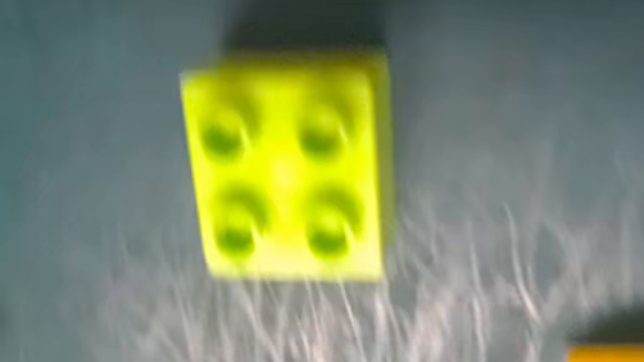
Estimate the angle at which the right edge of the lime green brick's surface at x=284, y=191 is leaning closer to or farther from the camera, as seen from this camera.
13 deg closer to the camera

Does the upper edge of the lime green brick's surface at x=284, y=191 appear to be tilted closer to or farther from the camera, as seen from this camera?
closer to the camera

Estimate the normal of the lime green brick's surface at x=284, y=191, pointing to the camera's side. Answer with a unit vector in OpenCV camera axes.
(-0.17, 0.25, -0.95)

